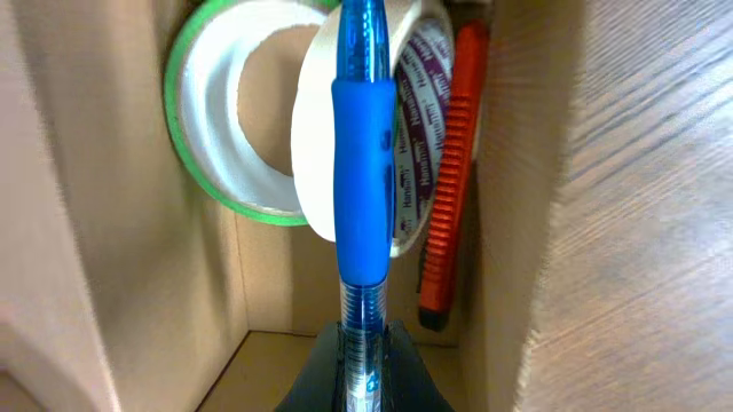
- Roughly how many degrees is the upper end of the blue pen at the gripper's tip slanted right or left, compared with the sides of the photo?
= 1° right
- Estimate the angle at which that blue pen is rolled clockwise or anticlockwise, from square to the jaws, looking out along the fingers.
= 1° clockwise
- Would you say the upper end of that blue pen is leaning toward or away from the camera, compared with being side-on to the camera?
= toward
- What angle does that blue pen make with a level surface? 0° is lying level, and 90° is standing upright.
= 3°
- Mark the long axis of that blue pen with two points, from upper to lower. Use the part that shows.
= column 367, row 0 and column 360, row 411
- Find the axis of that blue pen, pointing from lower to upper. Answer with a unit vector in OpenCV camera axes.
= x=0.02, y=-0.96, z=-0.27
